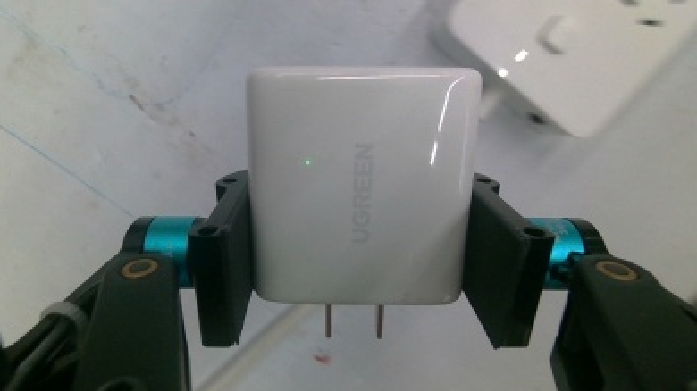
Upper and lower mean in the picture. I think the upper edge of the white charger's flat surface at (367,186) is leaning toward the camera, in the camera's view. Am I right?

Yes

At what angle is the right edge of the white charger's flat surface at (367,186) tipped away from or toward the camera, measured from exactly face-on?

Away by 3°

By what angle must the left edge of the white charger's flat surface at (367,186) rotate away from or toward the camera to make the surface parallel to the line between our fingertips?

Turn it toward the camera by 4°

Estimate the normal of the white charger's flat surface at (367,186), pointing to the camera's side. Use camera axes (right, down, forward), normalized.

(0.01, 0.24, -0.97)

